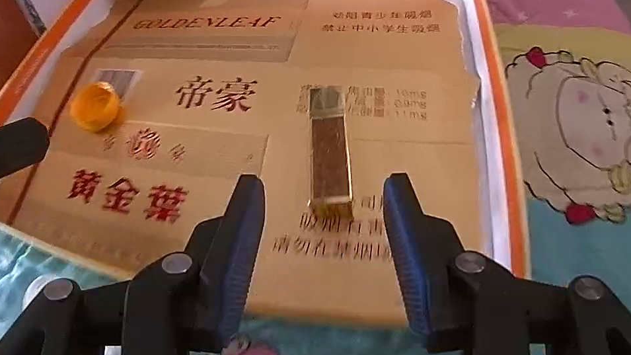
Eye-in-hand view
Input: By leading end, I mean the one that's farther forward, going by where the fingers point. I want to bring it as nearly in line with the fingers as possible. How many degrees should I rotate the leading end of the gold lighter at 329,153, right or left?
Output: Turn it right by 2 degrees
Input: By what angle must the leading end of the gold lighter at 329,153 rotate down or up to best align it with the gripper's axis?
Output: Turn it down by 35 degrees
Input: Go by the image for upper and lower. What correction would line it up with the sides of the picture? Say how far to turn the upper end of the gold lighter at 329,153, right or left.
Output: Turn it right by 3 degrees
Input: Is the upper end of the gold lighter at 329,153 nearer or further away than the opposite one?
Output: Further away
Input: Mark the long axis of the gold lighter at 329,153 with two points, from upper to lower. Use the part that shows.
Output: 326,86 and 332,220
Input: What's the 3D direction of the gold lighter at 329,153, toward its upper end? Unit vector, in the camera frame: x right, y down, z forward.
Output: (-0.02, -0.90, 0.44)
